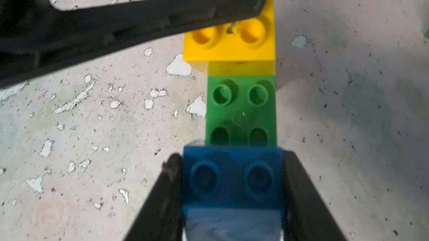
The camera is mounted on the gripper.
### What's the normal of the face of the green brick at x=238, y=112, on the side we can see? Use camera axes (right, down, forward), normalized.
[-0.08, 0.26, -0.96]

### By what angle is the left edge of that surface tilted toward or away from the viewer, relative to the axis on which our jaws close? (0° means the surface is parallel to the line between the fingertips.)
2° away

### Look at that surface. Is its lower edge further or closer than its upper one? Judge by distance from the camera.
further

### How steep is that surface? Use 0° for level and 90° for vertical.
16°

